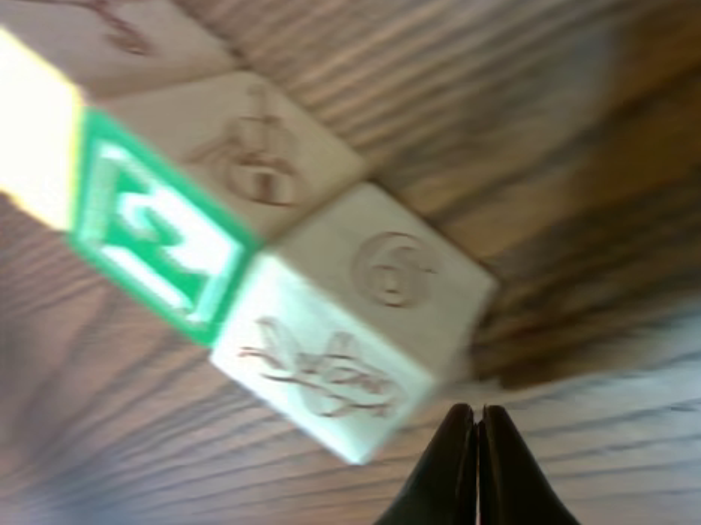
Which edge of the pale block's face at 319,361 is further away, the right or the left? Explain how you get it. Normal (right, down, forward): (-0.43, 0.36, -0.83)
Result: left
